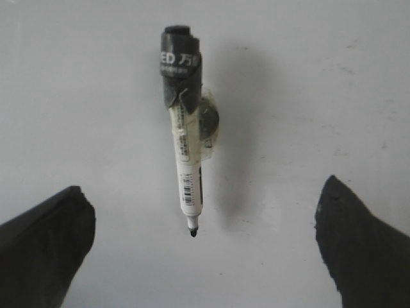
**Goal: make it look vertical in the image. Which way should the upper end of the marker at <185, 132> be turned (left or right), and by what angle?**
Turn it right by 5°

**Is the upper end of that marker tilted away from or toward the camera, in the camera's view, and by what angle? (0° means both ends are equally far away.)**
Toward the camera by 31°

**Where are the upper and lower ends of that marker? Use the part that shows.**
<176, 25> and <194, 236>

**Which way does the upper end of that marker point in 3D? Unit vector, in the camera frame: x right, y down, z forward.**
[-0.05, -0.84, -0.53]

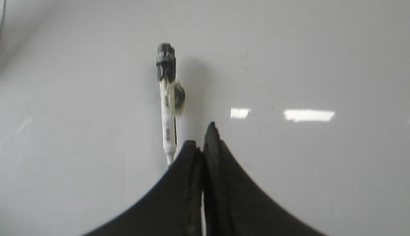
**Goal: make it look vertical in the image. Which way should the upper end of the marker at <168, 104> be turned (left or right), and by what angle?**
Turn it right by 2°

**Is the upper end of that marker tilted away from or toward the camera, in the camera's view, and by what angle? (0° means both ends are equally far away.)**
0°

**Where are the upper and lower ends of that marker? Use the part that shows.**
<166, 43> and <169, 165>

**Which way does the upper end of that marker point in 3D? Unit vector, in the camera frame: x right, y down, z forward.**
[-0.03, -1.00, -0.05]

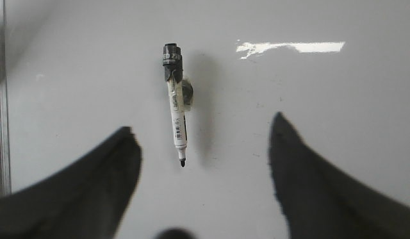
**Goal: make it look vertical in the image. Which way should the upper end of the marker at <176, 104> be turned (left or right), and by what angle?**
Turn it right by 6°

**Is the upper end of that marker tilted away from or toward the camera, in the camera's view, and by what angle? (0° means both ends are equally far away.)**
Toward the camera by 12°

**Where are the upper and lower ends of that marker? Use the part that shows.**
<170, 43> and <183, 166>

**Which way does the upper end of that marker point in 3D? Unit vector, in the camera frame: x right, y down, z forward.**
[-0.10, -0.96, -0.26]

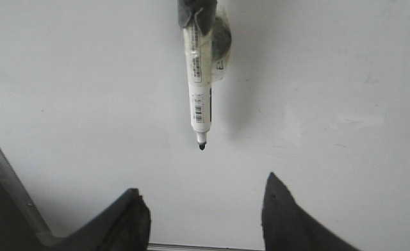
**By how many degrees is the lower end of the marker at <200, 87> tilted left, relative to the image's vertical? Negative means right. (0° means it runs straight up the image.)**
-2

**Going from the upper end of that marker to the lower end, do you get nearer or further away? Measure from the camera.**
Further away

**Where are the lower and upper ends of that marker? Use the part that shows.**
<202, 150> and <197, 20>

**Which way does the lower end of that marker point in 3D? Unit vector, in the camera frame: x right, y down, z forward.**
[0.01, 0.63, 0.77]

